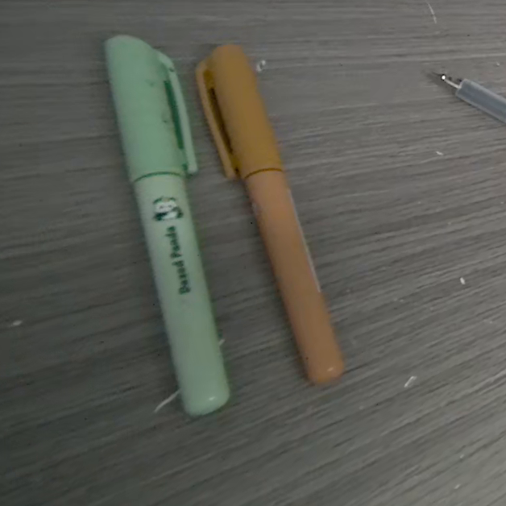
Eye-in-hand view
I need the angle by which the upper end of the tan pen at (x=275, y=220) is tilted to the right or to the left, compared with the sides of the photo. left by 20°
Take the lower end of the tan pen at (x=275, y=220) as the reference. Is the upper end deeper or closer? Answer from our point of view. deeper
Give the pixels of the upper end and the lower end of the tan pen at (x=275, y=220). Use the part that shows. (x=212, y=46) and (x=334, y=380)
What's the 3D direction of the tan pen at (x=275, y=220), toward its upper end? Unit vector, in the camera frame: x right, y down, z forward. (-0.27, -0.86, 0.42)
